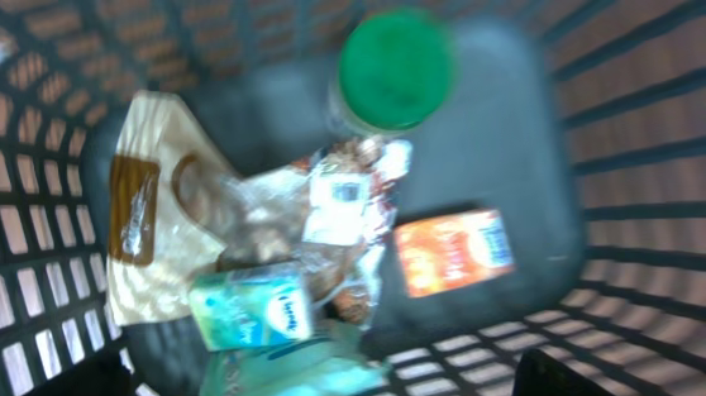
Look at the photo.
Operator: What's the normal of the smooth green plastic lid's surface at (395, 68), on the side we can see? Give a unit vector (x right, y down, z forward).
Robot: (0.11, -0.03, -0.99)
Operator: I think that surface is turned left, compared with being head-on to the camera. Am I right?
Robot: No
